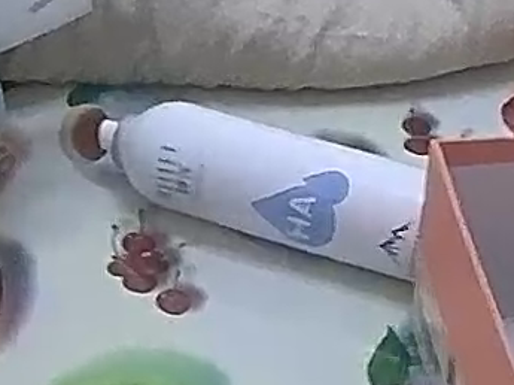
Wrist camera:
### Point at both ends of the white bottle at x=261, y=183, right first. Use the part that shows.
x=423, y=234 and x=101, y=131

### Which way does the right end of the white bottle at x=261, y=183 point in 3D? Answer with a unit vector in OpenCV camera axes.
x=0.90, y=0.28, z=-0.33

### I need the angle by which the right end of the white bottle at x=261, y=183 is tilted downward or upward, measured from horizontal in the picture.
downward by 18 deg

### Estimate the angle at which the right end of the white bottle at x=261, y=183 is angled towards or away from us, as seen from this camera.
towards us by 20 deg

